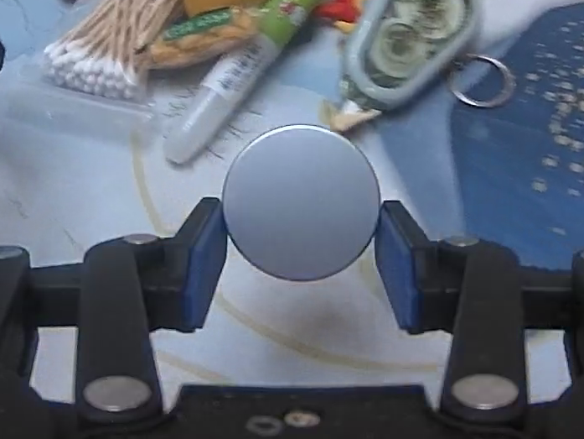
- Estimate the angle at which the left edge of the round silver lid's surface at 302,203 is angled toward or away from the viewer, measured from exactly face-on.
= 0°.
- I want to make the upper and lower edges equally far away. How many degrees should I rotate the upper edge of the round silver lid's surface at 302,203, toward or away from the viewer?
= Turn it 2° away from the viewer.
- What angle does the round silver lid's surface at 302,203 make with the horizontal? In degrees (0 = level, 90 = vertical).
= 28°.
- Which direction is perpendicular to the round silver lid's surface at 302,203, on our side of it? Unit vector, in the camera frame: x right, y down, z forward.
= (-0.02, 0.07, -1.00)
